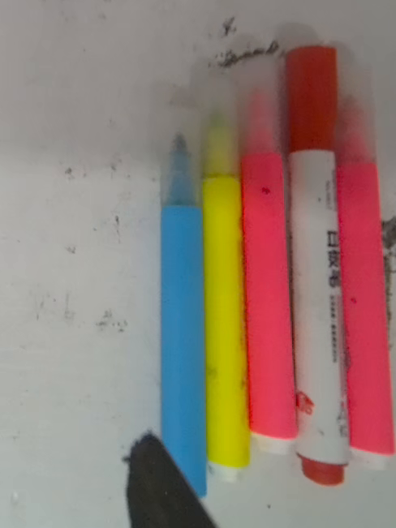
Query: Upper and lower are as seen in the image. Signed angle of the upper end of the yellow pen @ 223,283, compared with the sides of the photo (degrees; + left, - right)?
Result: 1
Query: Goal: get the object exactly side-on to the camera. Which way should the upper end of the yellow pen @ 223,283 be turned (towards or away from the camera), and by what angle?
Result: Turn it towards the camera by 1°.
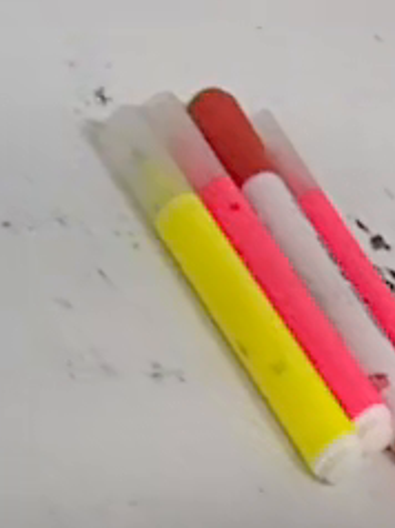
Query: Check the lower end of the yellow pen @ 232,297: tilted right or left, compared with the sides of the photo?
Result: Right.
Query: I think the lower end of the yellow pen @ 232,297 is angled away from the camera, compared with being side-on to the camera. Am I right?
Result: No.
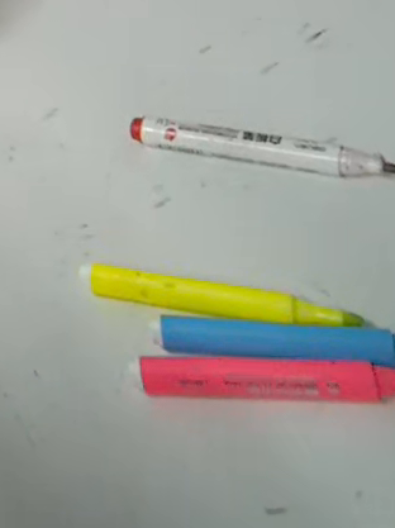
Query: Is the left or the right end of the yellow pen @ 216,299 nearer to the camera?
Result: The right end.
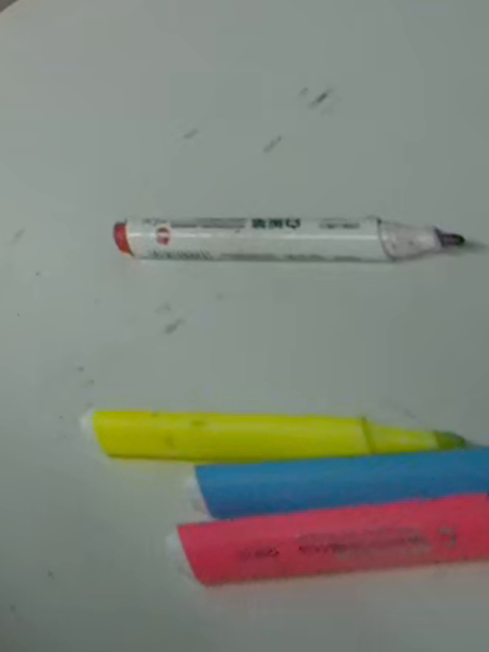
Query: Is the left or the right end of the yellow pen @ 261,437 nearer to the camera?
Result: The right end.
